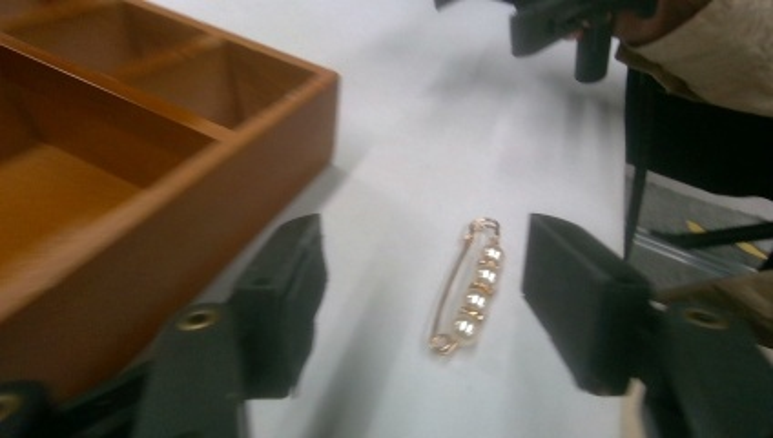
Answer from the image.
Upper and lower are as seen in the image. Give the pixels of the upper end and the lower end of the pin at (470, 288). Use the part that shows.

(492, 219) and (448, 359)

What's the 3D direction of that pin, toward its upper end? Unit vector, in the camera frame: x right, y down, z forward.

x=0.38, y=-0.63, z=0.67

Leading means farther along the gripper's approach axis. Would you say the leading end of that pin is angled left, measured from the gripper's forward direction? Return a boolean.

false

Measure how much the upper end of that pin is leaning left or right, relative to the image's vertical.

right by 18°

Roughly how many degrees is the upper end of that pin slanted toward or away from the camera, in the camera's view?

away from the camera by 40°

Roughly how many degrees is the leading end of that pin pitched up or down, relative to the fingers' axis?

up by 26°

